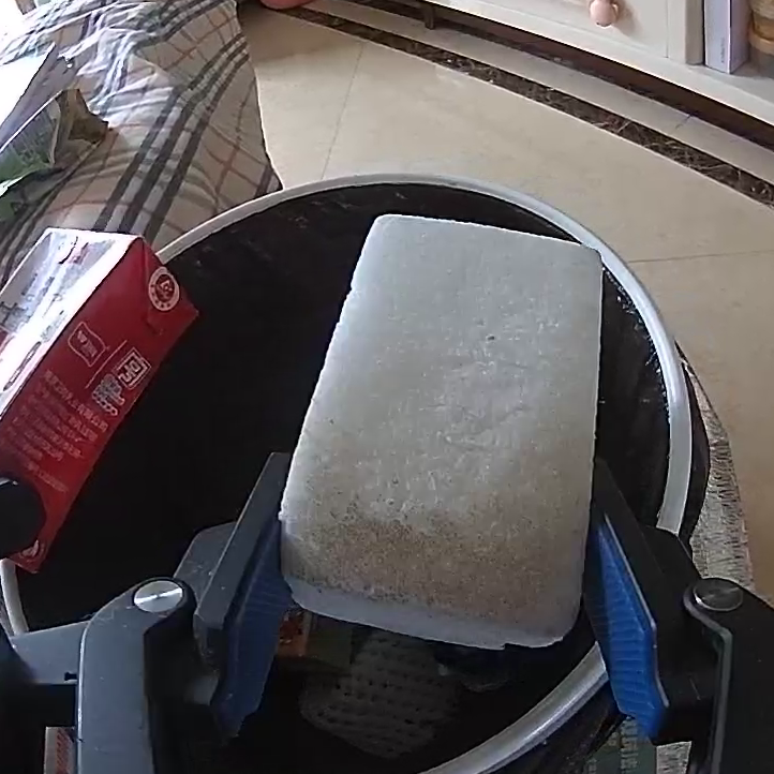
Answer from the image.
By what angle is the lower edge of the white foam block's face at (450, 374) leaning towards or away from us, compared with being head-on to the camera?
Towards by 33 degrees

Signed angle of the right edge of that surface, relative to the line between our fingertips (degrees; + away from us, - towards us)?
-1

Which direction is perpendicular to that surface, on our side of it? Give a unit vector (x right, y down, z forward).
(-0.07, -0.52, -0.85)

